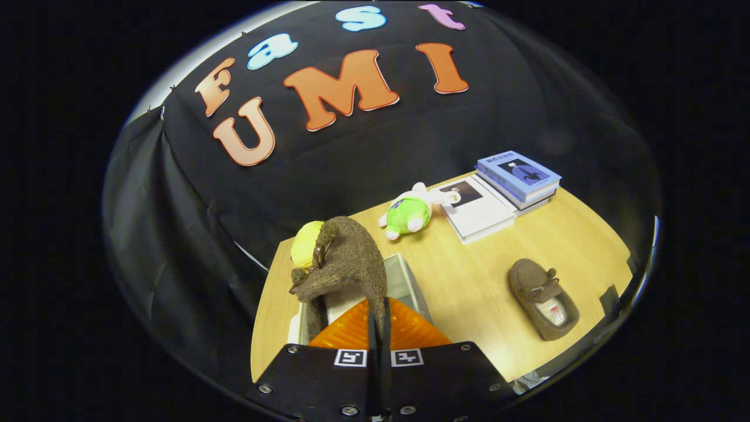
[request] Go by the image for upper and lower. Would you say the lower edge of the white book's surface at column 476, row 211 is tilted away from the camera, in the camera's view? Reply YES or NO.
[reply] NO
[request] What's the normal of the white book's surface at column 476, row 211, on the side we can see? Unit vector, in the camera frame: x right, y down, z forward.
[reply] [-0.36, -0.75, -0.56]
